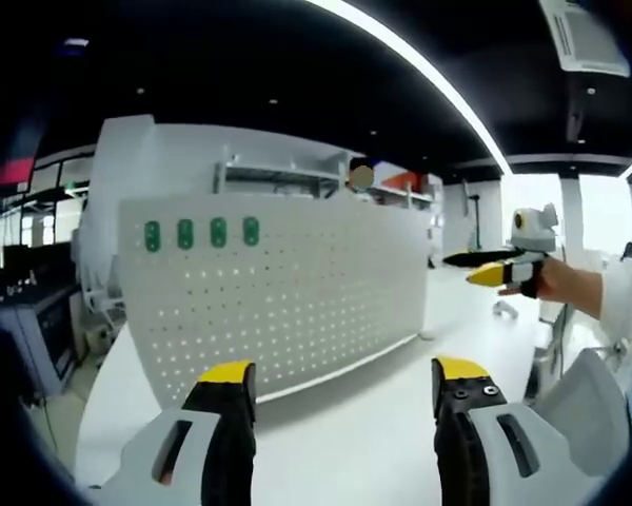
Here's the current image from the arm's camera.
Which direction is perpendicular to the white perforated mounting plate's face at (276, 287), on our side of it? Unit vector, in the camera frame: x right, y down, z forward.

(0.52, 0.06, -0.85)

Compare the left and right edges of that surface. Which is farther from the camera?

right

